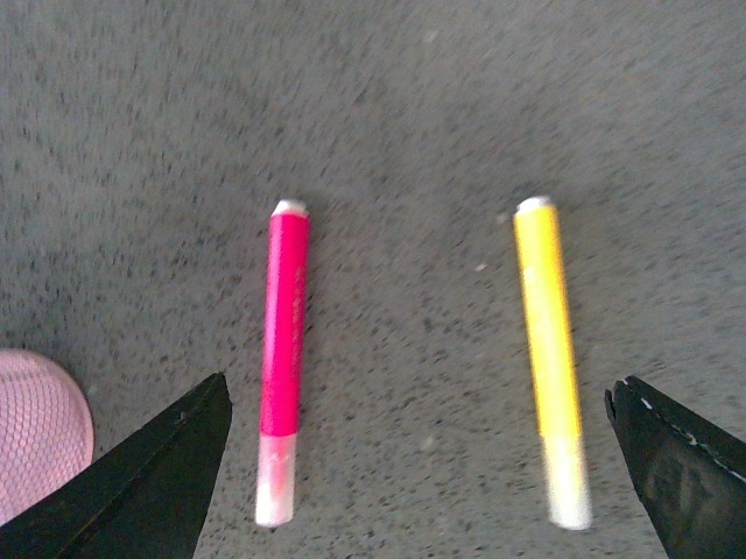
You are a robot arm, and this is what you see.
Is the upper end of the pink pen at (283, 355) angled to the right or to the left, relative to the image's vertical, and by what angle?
right by 3°
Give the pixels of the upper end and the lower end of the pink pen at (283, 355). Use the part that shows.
(292, 200) and (273, 526)
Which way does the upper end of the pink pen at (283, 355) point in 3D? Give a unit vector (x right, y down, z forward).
(0.04, -0.99, 0.10)
